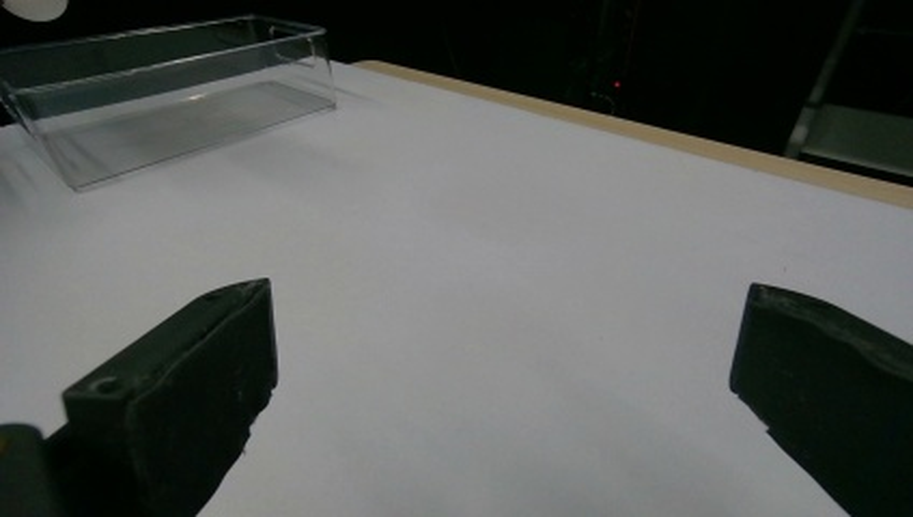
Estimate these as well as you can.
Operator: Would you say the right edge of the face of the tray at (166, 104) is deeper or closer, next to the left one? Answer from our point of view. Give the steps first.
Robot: Normal (right, down, forward): [0.72, 0.57, -0.40]
Result: deeper
